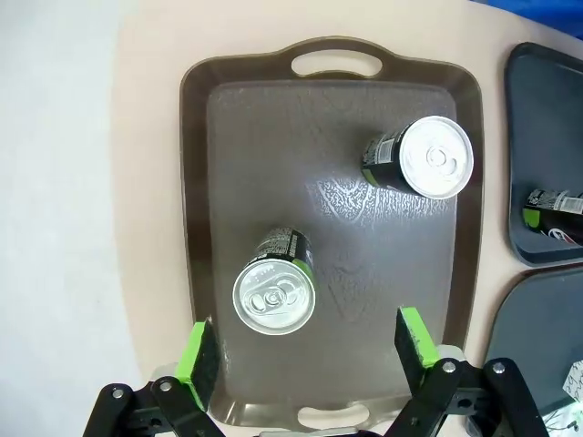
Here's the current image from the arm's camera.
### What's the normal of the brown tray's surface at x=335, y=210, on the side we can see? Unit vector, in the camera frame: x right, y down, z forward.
(0.00, 0.16, -0.99)

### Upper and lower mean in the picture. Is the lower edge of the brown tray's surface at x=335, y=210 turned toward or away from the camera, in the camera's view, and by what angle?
Away from the camera by 8°.

